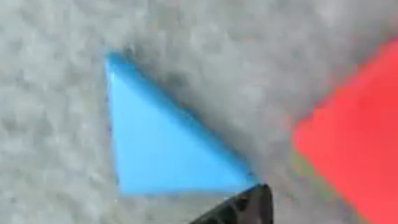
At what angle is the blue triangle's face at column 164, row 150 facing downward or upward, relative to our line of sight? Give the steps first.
Normal (right, down, forward): (-0.14, 0.34, -0.93)
Result: Down by 24°
